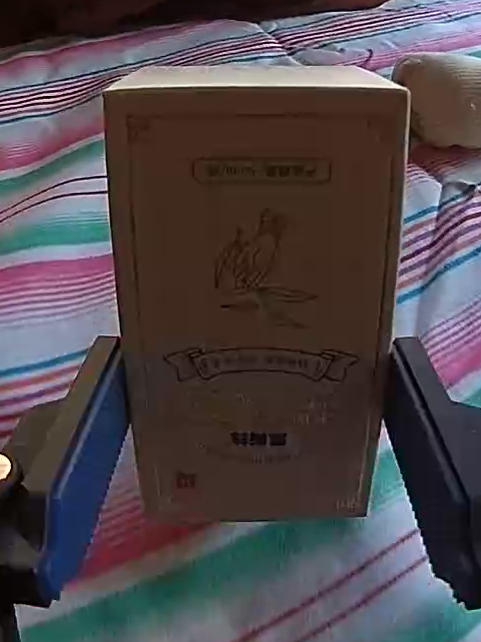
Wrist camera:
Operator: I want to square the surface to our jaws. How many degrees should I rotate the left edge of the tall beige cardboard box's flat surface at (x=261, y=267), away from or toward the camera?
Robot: turn it toward the camera by 2°
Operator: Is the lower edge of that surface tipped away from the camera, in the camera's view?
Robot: yes
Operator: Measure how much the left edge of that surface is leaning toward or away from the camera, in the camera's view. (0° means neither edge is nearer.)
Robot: away by 1°
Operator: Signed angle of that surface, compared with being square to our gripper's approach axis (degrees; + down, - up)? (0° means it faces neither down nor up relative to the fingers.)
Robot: 1
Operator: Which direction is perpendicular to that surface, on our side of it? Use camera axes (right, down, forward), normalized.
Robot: (-0.05, 0.49, -0.87)
